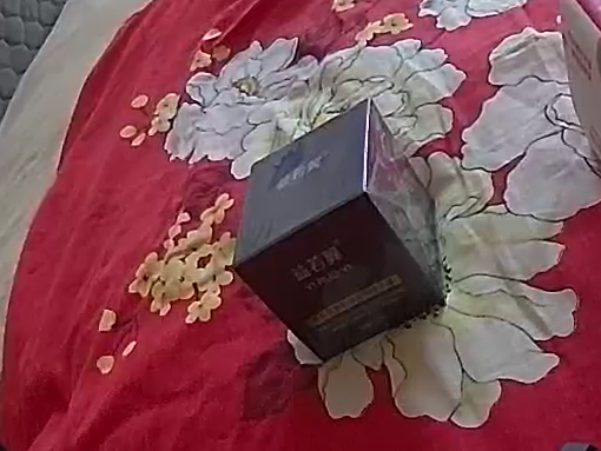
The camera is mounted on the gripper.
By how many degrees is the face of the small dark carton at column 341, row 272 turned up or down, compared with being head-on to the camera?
down by 42 degrees
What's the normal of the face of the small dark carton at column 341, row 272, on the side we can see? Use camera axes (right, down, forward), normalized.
[-0.08, 0.62, -0.78]
